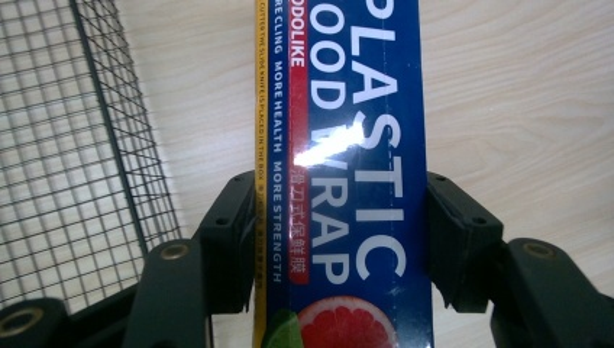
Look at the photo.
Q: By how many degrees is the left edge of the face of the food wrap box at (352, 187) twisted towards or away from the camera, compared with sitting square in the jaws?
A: Towards the camera by 9°
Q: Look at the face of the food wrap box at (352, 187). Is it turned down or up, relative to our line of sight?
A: Up
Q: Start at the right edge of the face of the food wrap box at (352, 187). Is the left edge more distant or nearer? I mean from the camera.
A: Nearer
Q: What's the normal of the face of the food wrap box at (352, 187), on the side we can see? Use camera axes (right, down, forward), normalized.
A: x=0.16, y=-0.18, z=-0.97
